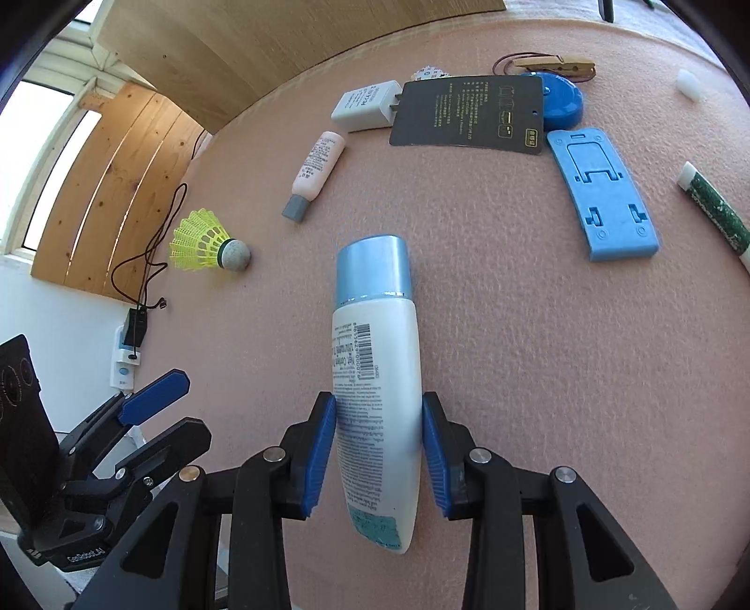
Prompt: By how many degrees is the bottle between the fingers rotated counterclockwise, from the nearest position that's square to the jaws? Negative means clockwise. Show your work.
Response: Ends: upper column 371, row 235; lower column 384, row 554
Axis, lower to upper (right, down, forward): (-0.04, -0.97, 0.23)
Fingers: (0.00, -0.19, 0.98)
Result: 3

